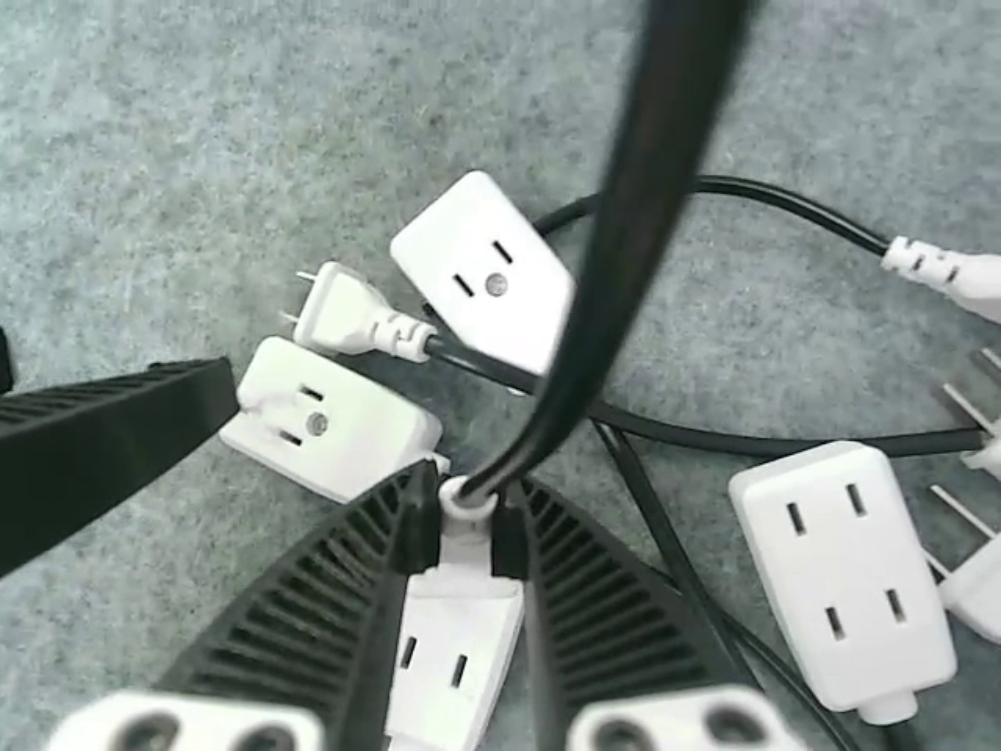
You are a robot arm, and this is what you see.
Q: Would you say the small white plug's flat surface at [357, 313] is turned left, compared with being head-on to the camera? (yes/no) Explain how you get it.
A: Normal (right, down, forward): [-0.44, -0.23, -0.87]
Result: yes
